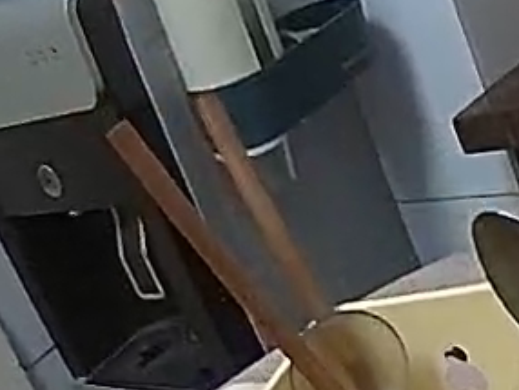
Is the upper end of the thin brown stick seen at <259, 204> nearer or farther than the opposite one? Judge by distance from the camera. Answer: Farther.
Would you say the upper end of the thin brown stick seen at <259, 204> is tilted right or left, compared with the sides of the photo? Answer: Left.
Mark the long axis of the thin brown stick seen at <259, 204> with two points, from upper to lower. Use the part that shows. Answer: <200, 88> and <322, 318>
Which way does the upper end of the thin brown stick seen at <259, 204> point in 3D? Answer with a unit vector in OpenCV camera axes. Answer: (-0.47, -0.86, 0.18)
